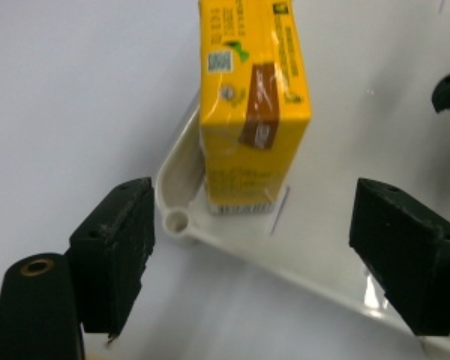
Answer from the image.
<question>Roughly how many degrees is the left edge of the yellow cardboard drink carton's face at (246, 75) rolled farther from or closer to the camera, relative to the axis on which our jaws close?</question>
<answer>0 deg.</answer>
